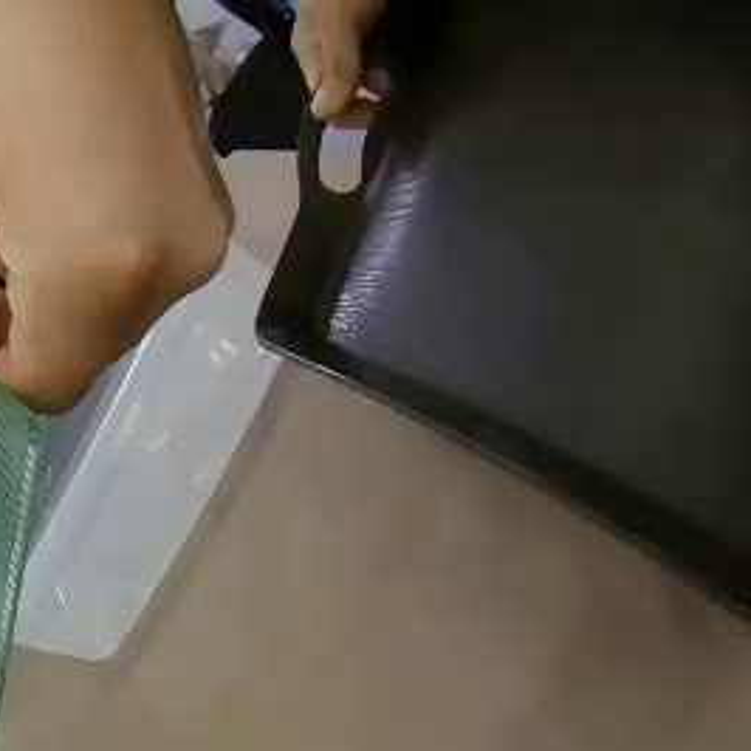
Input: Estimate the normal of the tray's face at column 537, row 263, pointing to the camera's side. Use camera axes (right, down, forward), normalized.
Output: [-0.73, -0.38, -0.57]
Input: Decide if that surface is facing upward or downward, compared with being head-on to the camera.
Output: Up.
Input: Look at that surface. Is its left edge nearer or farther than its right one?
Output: Farther.
